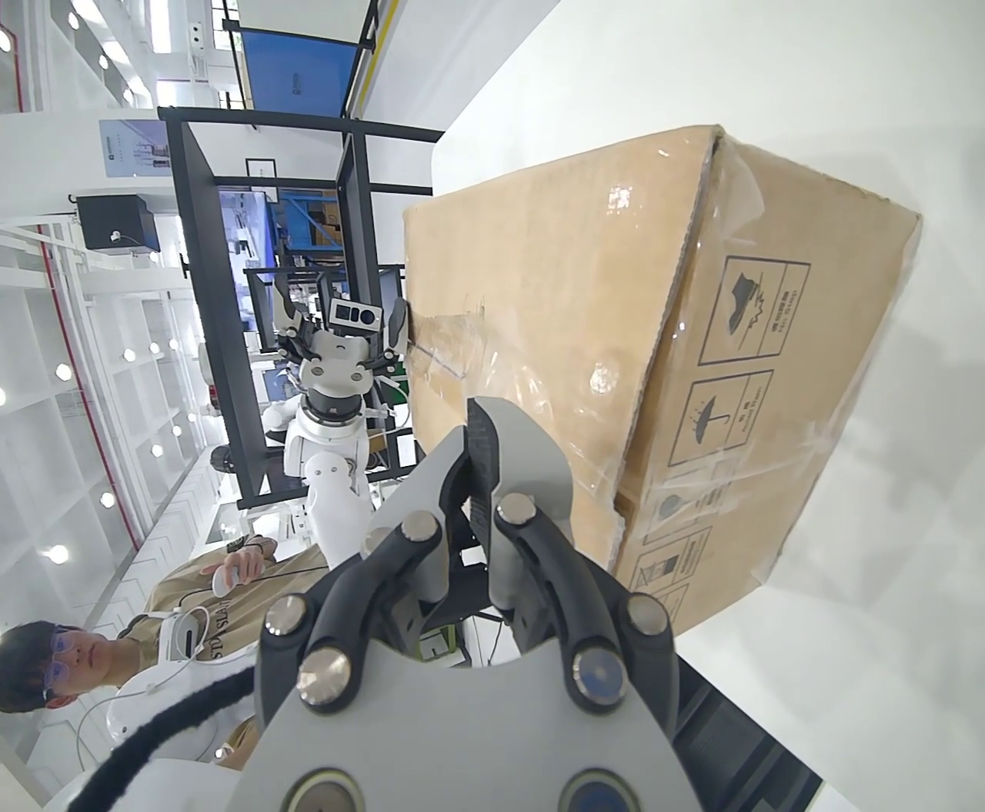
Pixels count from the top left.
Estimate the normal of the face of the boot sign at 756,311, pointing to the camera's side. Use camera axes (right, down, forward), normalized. [0.42, 0.41, -0.81]
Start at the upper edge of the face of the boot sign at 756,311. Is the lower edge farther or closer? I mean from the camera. Farther.
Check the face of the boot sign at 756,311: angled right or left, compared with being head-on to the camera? Right.
